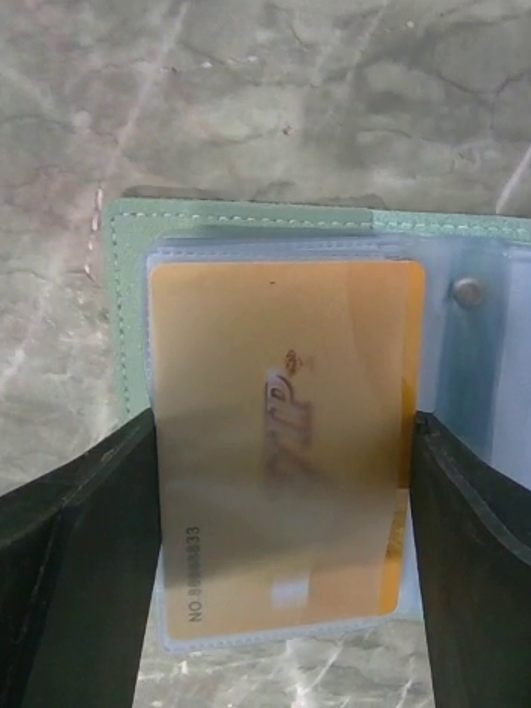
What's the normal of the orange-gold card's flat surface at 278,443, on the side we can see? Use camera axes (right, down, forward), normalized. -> x=0.07, y=0.26, z=-0.96
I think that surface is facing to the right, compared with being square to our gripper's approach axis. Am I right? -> yes
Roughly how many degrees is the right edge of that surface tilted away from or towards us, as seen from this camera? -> 5 degrees away from us
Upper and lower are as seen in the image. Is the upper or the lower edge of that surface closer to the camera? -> the upper edge
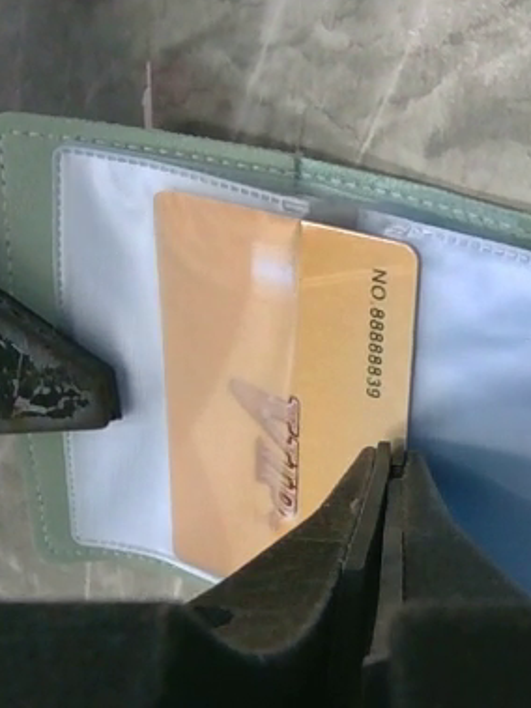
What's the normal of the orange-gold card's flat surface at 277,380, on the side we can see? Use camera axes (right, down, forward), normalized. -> x=-0.57, y=0.31, z=-0.76
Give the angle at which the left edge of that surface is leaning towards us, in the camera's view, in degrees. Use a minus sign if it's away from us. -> -36
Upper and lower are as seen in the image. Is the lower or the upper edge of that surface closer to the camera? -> the upper edge
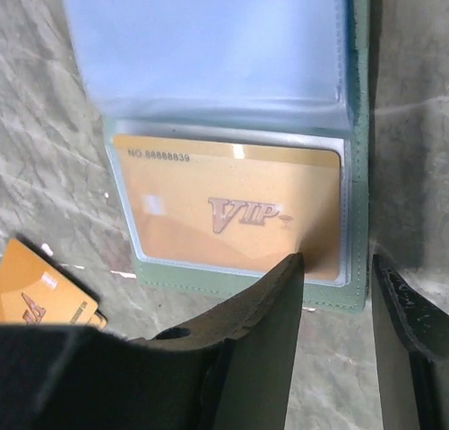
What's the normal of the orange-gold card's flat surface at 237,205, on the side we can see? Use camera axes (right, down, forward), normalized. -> x=-0.44, y=0.44, z=-0.78
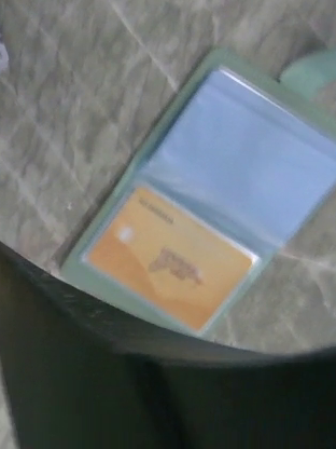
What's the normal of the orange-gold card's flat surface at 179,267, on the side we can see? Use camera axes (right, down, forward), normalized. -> x=0.45, y=0.26, z=-0.86
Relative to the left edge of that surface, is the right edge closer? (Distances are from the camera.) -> no
